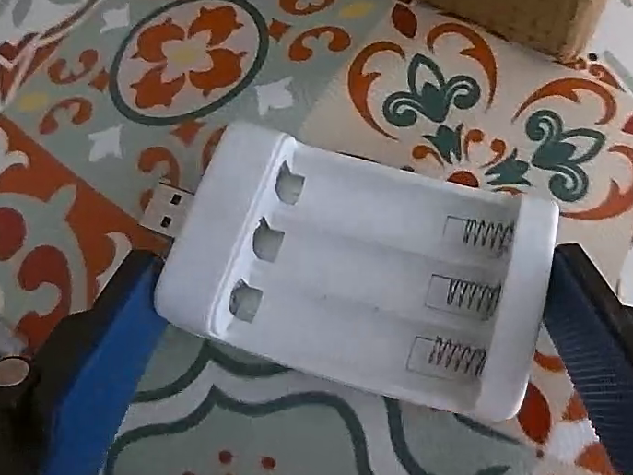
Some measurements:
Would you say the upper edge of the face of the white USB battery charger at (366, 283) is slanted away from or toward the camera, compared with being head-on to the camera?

Away from the camera.

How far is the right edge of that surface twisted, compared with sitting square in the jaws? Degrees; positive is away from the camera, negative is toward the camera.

-2

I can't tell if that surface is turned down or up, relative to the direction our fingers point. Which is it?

Up.

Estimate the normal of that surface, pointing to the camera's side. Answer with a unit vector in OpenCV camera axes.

x=-0.09, y=-0.29, z=-0.95

